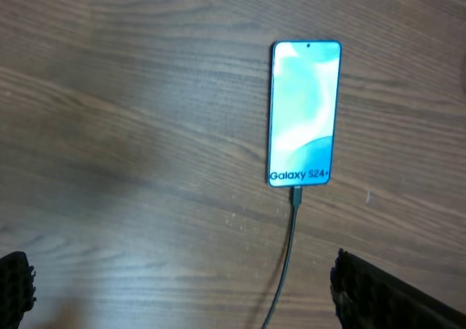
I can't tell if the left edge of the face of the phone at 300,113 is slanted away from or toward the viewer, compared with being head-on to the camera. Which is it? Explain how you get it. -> Normal (right, down, forward): (0.28, 0.23, -0.93)
Result: toward the viewer
